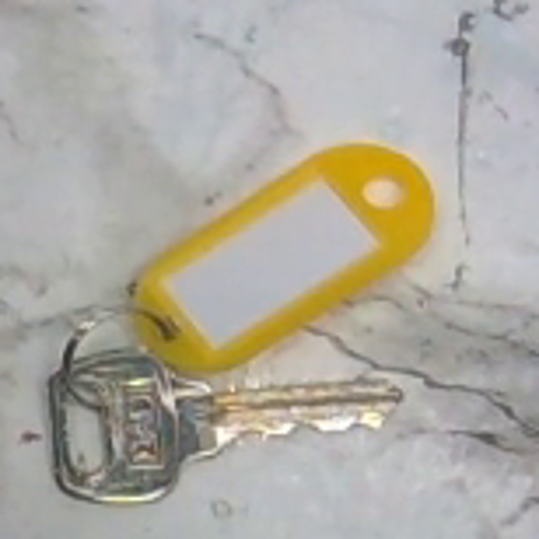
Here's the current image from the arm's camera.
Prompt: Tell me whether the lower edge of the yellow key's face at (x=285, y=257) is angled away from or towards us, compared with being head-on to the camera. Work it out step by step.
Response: Normal (right, down, forward): (0.14, -0.27, -0.95)
Result: Towards

